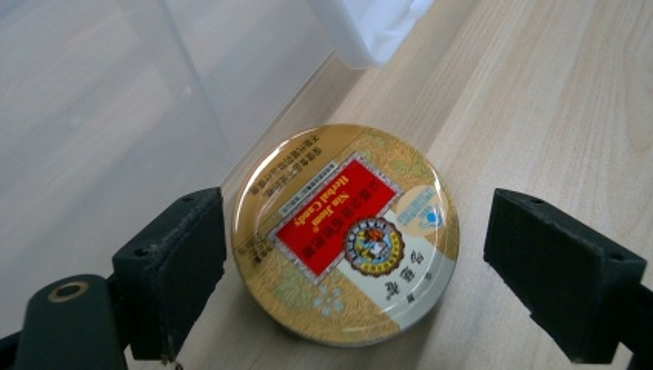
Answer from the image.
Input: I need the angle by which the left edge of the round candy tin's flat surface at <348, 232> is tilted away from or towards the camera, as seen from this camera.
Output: Towards by 4°.
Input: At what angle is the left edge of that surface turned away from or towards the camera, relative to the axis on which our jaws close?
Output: Towards by 1°.
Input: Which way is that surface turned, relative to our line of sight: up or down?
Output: Up.
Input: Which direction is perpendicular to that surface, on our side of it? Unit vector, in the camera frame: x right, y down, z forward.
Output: (0.01, -0.41, -0.91)
